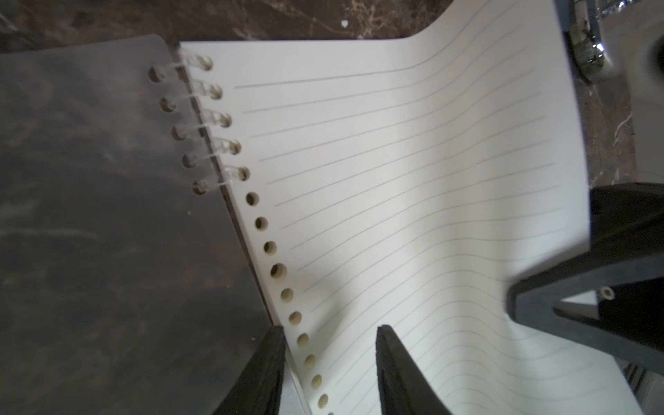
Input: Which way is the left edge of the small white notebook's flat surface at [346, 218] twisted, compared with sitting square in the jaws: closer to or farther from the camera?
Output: closer
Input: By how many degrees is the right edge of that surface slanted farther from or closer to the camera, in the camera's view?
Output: farther by 24°
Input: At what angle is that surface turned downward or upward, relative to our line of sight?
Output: down by 5°
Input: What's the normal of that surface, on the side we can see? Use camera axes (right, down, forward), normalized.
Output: [0.35, 0.04, -0.93]
